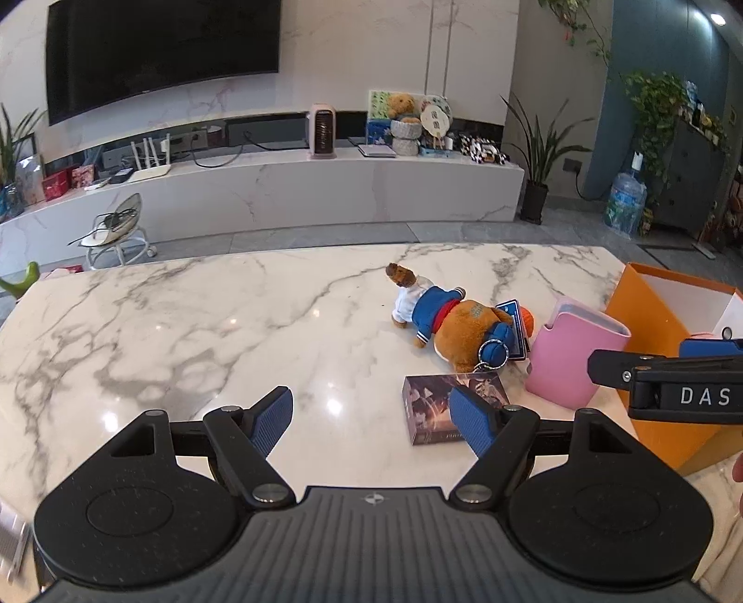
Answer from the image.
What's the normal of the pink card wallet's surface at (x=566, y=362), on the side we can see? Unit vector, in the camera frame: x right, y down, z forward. x=-0.57, y=0.45, z=-0.69
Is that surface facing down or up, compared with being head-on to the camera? down
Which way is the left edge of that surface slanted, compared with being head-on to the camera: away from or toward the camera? away
